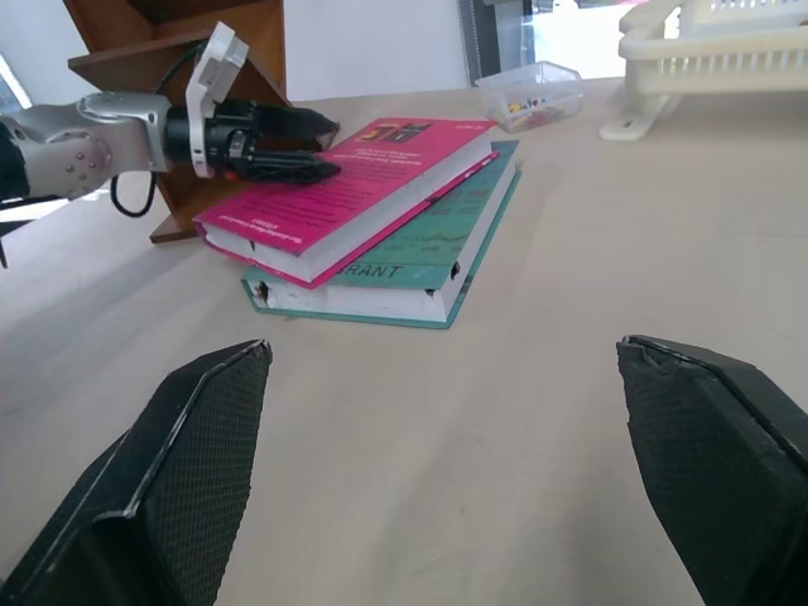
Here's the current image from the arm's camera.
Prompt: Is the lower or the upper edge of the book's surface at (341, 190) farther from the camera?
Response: upper

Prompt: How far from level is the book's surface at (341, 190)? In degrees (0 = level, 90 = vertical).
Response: 2°

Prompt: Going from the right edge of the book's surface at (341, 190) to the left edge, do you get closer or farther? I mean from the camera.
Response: farther

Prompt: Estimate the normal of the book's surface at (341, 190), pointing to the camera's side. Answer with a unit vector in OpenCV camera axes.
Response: x=-0.19, y=-0.78, z=-0.60

